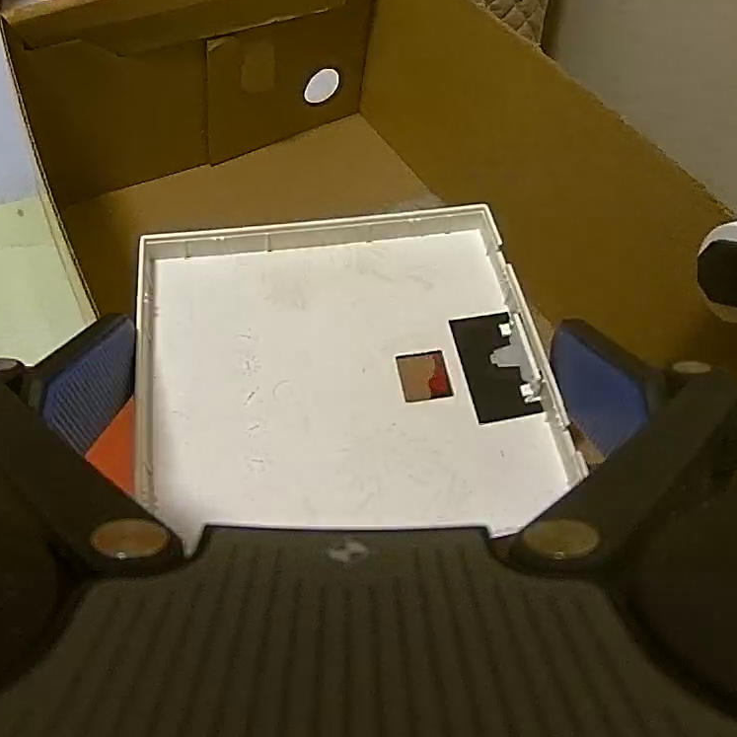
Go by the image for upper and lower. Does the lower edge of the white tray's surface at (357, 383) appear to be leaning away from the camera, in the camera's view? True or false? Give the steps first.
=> Normal (right, down, forward): (0.02, -0.47, -0.88)
Result: False
